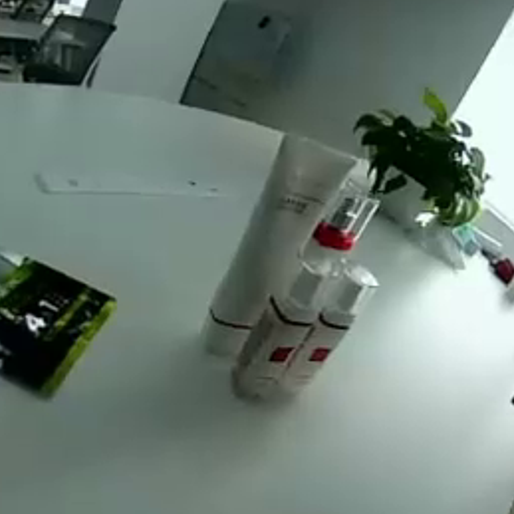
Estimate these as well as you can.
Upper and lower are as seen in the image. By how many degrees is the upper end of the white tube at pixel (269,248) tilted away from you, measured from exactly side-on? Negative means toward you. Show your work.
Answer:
Ends: upper (326,143); lower (213,353)
Axis, lower to upper (right, down, forward): [0.43, -0.82, -0.39]
Result: -23
